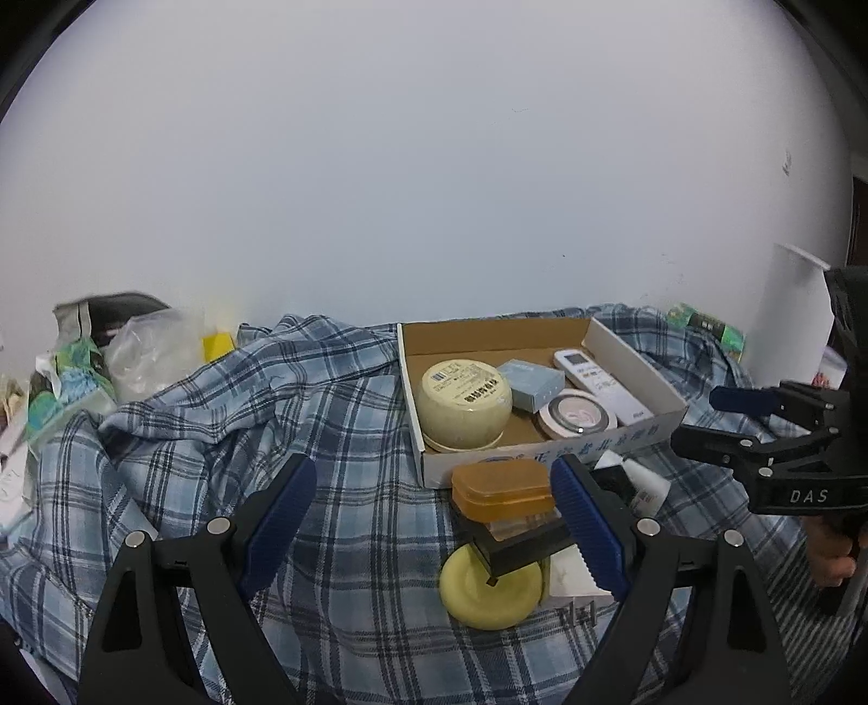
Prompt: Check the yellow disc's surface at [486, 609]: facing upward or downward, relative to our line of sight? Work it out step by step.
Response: Normal (right, down, forward): x=0.00, y=-0.87, z=-0.49
Result: up

